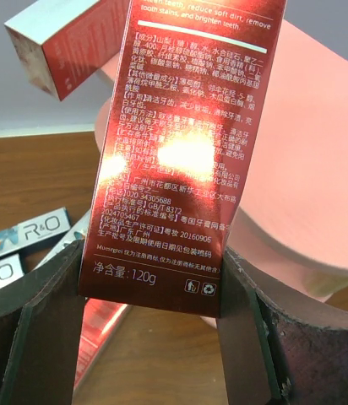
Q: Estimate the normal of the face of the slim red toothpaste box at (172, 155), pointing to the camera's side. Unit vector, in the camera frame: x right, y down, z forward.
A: (0.07, 0.02, -1.00)
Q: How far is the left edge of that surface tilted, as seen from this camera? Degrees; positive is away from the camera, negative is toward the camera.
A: -4
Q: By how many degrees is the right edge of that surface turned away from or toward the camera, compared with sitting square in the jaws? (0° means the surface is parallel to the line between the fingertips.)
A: away by 1°
